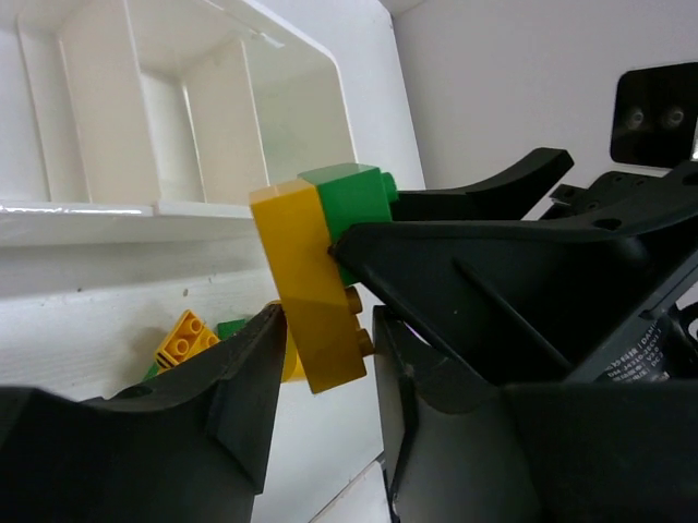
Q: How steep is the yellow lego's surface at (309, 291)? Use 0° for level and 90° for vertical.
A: 56 degrees
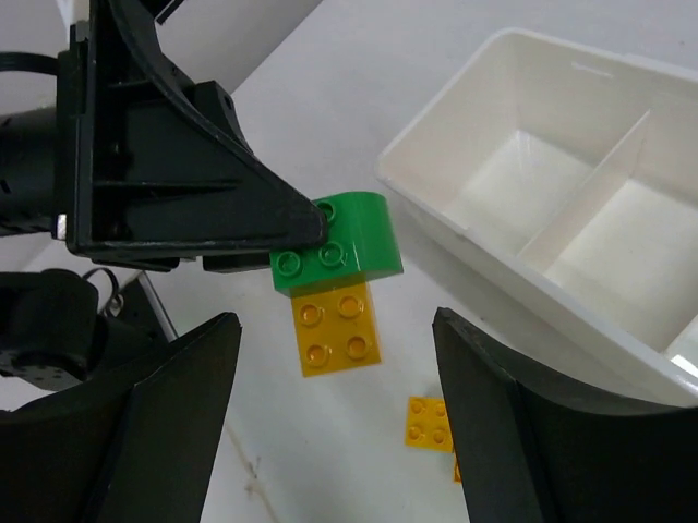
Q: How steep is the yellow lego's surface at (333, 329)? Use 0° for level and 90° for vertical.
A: 26 degrees
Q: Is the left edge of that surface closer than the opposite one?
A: nope
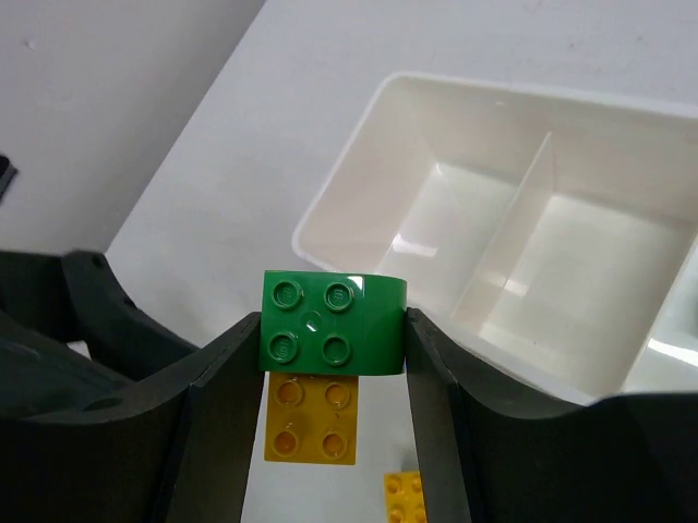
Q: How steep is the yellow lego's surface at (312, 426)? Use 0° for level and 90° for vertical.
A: 40 degrees
